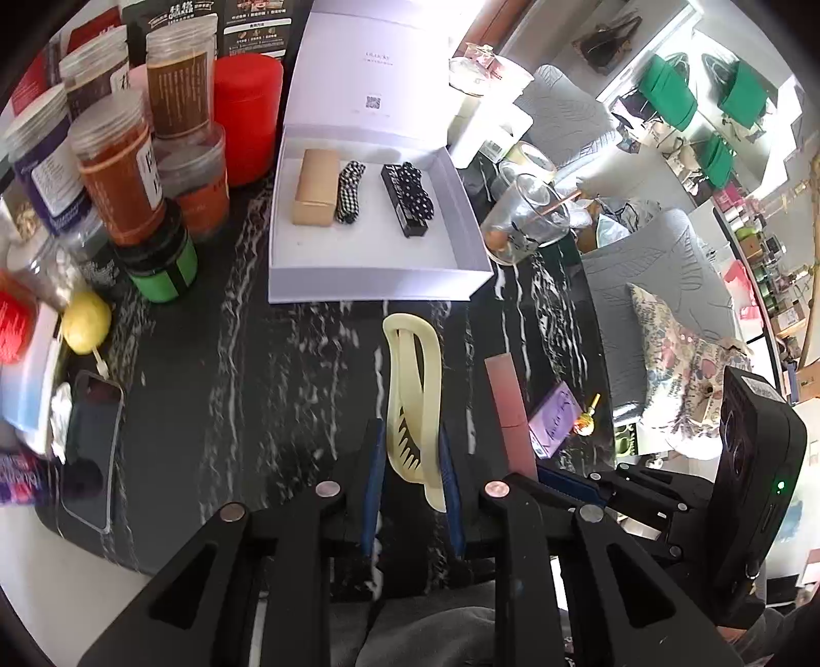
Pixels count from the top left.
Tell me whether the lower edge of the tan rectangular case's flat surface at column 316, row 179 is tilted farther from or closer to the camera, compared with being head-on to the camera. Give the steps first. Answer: Normal (right, down, forward): (0.36, -0.35, -0.86)
Result: Closer to the camera
